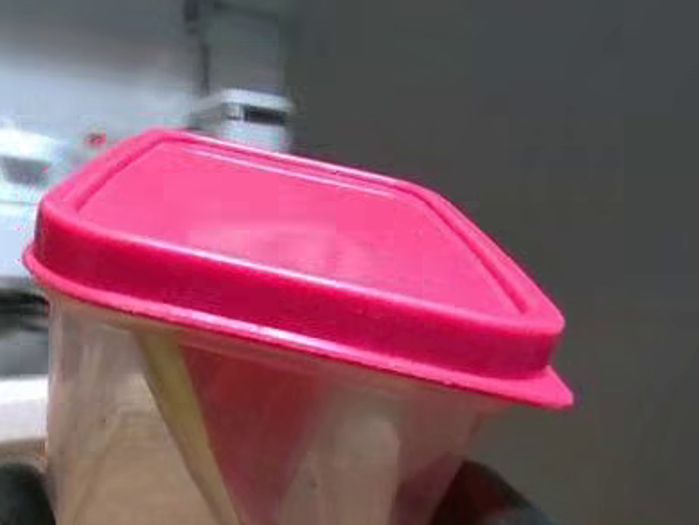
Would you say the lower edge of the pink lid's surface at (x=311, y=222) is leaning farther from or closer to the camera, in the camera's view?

closer to the camera

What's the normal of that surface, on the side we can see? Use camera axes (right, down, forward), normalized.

x=0.26, y=-0.94, z=-0.23

